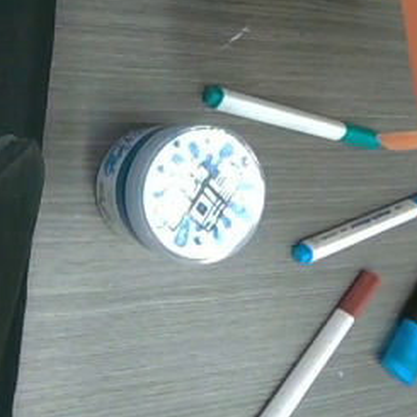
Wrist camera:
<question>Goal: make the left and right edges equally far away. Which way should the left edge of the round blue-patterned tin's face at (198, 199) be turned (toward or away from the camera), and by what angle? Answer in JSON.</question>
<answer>{"turn": "away", "degrees": 24}</answer>
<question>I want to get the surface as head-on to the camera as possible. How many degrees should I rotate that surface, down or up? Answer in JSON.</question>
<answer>{"turn": "up", "degrees": 5}</answer>
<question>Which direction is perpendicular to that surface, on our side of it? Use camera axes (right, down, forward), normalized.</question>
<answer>[0.41, 0.09, -0.91]</answer>
